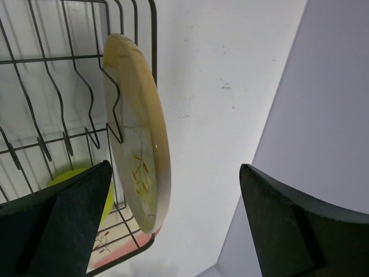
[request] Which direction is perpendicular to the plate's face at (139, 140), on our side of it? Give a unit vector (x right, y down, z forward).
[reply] x=-0.88, y=0.17, z=-0.43
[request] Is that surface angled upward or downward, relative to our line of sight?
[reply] Downward
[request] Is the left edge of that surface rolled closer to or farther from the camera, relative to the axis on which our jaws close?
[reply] Farther from the camera
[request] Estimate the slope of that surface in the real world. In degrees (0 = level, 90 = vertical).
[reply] 86°
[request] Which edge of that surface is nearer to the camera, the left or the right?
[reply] The right edge
